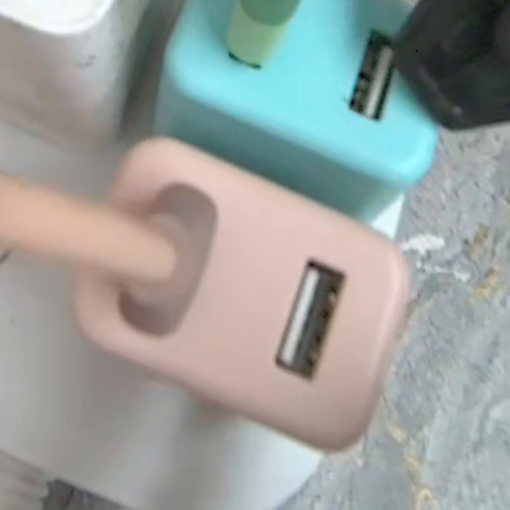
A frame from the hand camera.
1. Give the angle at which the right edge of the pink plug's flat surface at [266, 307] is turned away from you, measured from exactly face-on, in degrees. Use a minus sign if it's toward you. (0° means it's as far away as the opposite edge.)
4
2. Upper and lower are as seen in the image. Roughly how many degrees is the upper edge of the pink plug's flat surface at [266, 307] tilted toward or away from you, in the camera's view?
6 deg toward
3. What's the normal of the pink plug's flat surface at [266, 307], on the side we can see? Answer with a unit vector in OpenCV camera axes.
(0.05, 0.05, -1.00)
